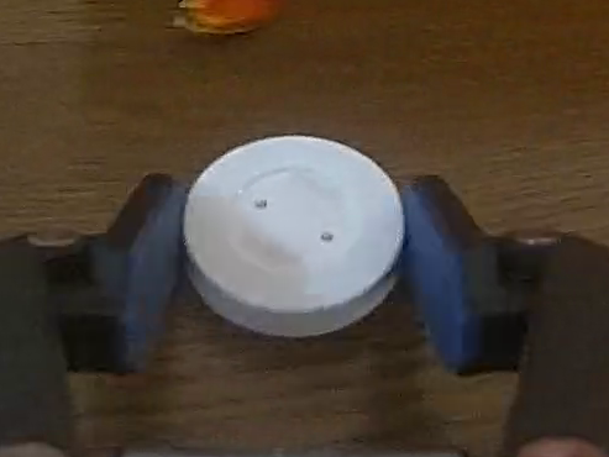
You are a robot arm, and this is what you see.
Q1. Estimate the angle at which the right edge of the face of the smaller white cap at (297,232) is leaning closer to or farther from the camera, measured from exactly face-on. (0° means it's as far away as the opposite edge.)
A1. 1 degree closer

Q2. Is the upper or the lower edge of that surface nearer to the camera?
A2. Lower

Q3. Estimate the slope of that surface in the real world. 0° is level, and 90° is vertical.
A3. 7 degrees

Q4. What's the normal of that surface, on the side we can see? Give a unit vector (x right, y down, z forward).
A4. x=-0.01, y=-0.52, z=-0.85

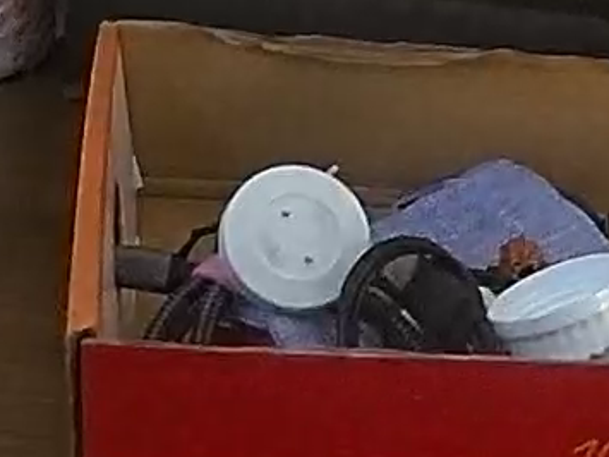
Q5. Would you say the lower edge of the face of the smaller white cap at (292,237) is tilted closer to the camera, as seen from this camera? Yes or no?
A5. Yes

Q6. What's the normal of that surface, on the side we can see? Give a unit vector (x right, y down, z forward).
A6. x=0.14, y=-0.25, z=-0.96

